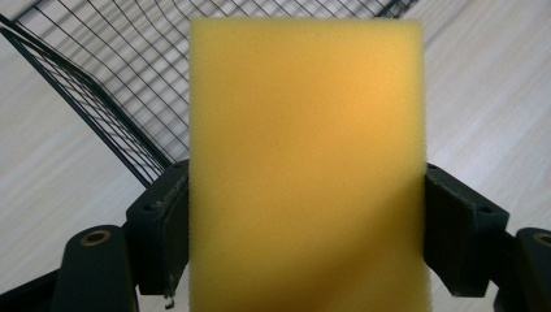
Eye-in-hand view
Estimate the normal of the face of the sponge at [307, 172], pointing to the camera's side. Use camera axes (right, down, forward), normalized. x=0.05, y=0.03, z=-1.00
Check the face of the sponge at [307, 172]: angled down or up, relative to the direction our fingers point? up
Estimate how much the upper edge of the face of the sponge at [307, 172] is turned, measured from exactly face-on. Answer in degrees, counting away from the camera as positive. -5
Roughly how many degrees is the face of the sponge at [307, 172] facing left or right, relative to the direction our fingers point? 3 degrees right
